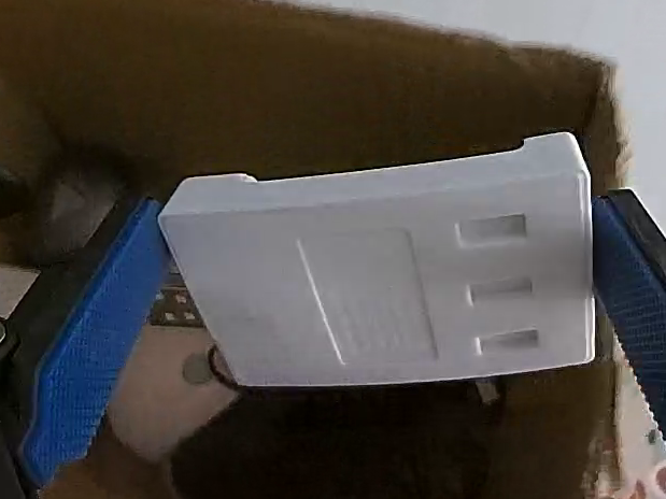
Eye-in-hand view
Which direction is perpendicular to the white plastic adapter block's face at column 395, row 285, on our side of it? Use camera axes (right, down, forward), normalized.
[-0.14, 0.62, -0.77]
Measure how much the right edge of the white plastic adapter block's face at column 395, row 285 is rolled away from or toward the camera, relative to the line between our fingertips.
5 deg toward
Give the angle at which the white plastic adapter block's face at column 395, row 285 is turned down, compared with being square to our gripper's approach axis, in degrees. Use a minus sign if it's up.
5
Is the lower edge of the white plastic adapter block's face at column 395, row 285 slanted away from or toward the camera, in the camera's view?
Away
